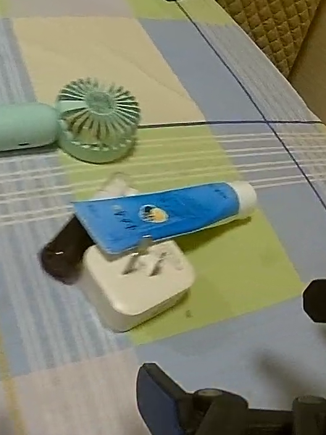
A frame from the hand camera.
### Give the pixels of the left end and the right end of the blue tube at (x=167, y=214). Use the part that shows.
(x=79, y=234) and (x=255, y=196)

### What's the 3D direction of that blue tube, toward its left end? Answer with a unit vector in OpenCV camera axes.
x=-0.82, y=0.18, z=-0.54

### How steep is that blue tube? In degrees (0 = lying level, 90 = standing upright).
1 degree

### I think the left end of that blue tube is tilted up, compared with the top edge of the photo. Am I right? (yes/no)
no

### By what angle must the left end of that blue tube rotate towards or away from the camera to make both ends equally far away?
turn it away from the camera by 35 degrees

